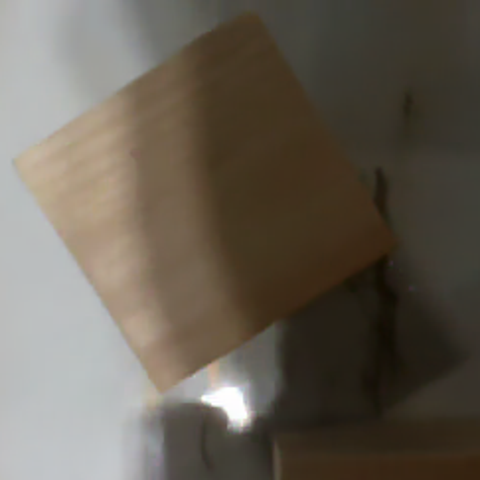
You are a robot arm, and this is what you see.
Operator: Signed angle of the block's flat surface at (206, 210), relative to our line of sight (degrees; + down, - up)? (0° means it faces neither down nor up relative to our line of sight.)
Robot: -6
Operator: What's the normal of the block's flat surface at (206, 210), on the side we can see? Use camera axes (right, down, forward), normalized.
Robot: x=-0.02, y=-0.07, z=-1.00
